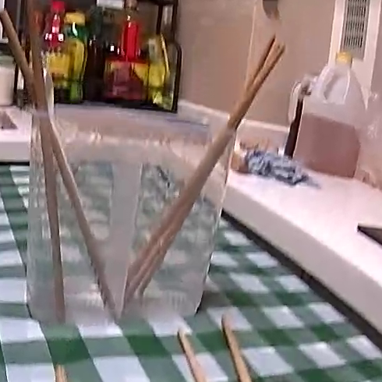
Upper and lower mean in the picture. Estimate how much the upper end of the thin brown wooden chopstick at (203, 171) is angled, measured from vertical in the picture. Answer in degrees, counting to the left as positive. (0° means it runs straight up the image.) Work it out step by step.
Ends: upper (279, 43); lower (124, 300)
Result: -31
